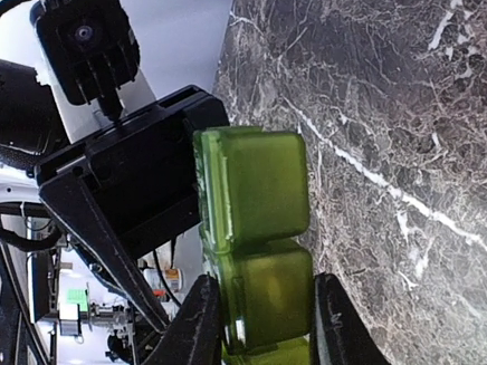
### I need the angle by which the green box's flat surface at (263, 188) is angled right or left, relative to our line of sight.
17° right

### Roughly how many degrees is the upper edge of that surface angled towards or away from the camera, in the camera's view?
9° towards the camera

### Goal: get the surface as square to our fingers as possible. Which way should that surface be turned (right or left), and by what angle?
turn it 21° left

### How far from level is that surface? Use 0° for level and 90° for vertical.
85°

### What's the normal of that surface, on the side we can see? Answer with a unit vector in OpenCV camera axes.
x=0.25, y=0.13, z=-0.96

